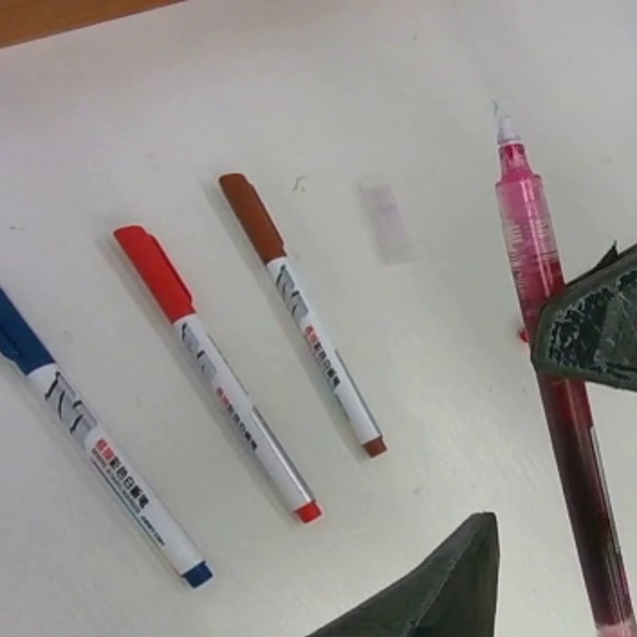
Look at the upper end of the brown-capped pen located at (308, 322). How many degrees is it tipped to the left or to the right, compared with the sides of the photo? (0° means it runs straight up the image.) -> to the left by 28 deg
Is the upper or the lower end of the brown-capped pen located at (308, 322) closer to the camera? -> the lower end
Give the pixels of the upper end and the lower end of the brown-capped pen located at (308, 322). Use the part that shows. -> (229, 173) and (379, 454)
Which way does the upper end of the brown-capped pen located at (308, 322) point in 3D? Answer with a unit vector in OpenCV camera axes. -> (-0.43, -0.88, 0.19)
